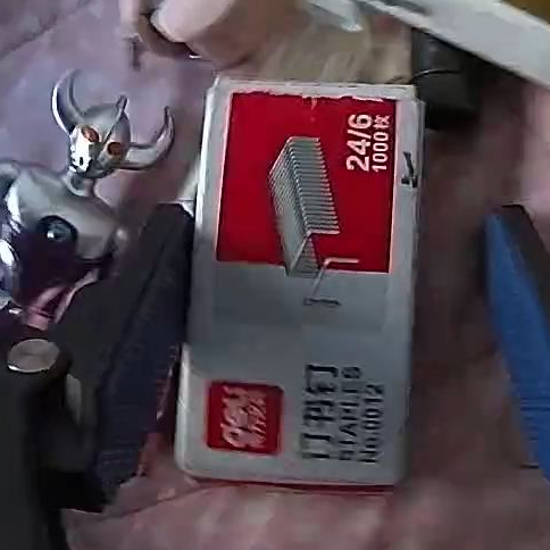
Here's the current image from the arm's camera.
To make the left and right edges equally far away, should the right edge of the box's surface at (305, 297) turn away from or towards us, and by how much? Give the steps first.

Normal (right, down, forward): [-0.13, 0.04, -0.99]
Result: Turn it 5 degrees away from us

